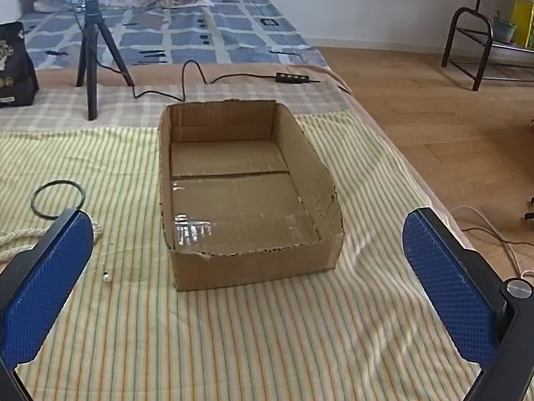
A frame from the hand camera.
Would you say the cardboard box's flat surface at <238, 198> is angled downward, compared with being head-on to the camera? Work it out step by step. Normal (right, down, forward): (0.09, -0.73, -0.67)
Result: No.
